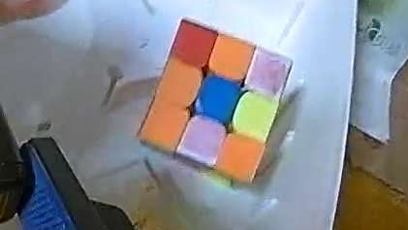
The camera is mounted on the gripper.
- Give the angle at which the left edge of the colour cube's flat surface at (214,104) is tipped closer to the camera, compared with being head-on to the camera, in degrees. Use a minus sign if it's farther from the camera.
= 7
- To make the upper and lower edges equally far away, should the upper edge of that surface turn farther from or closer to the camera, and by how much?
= Turn it closer to the camera by 8°
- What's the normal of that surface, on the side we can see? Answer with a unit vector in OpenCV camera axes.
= (0.10, -0.11, -0.99)
